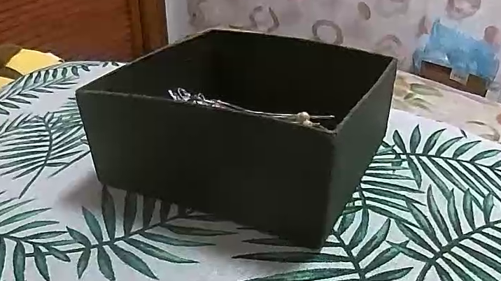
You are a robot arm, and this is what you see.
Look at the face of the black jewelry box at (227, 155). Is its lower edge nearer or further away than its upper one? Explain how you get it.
Normal (right, down, forward): (-0.45, 0.43, -0.79)
Result: Further away

